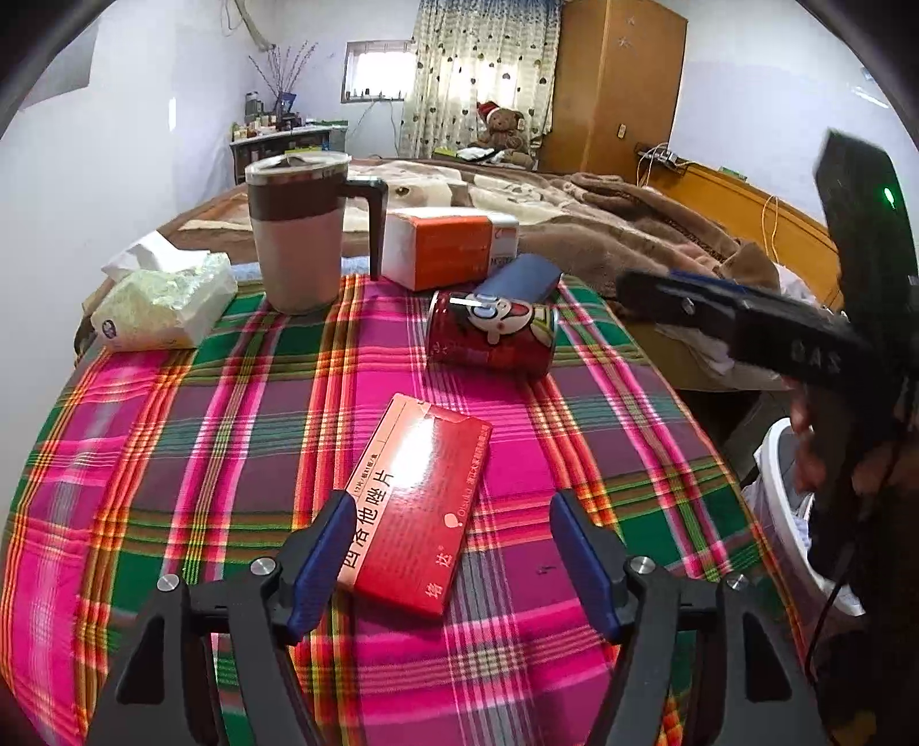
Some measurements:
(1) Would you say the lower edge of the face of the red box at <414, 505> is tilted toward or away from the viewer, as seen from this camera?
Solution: Toward.
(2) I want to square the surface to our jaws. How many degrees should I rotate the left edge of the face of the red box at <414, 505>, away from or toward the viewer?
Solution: Turn it 8° away from the viewer.
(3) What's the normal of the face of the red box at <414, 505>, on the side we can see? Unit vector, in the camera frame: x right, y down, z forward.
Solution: x=0.16, y=-0.73, z=-0.66
